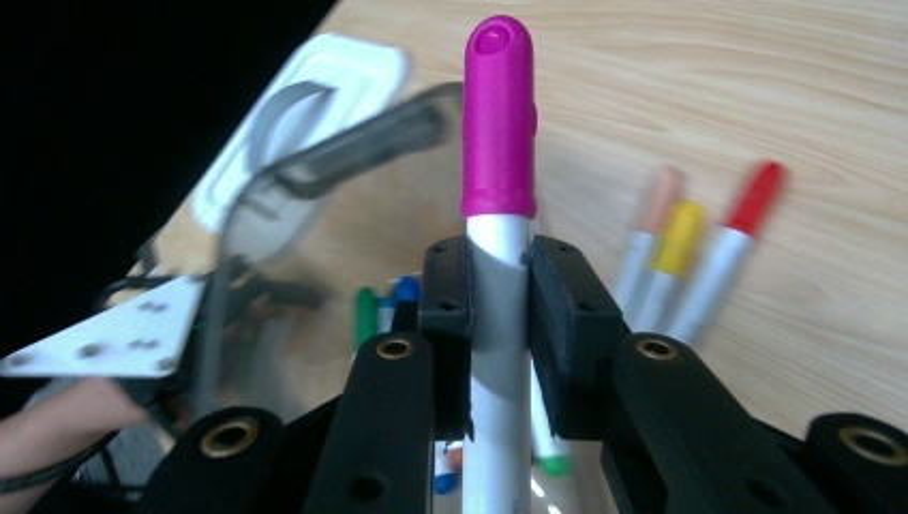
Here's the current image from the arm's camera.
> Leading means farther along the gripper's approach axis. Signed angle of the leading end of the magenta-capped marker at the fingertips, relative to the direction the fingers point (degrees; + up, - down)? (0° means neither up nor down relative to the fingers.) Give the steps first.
Ends: upper [499, 15]; lower [497, 217]
Axis, lower to upper (right, down, forward): x=0.02, y=-1.00, z=0.04
Fingers: x=-0.01, y=-0.31, z=0.95
Result: 70
